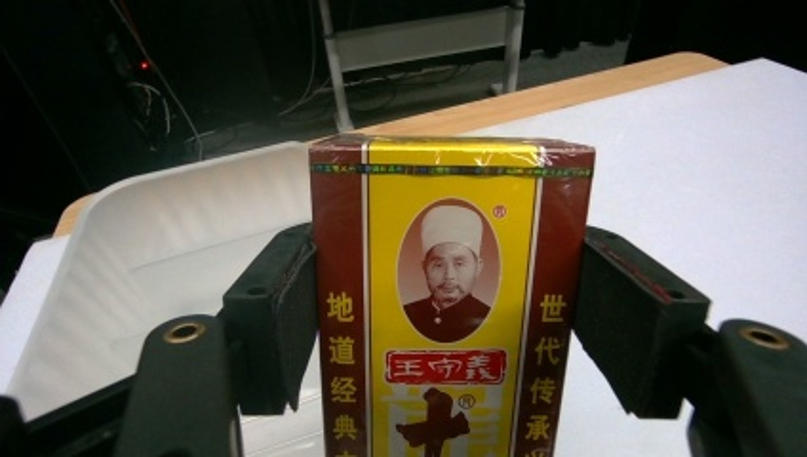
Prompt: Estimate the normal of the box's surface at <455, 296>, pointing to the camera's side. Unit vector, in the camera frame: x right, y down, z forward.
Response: x=-0.01, y=0.21, z=-0.98

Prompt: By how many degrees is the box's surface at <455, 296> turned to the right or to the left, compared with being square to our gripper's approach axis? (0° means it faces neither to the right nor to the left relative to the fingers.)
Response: 1° left

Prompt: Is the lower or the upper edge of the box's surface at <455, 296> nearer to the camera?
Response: upper

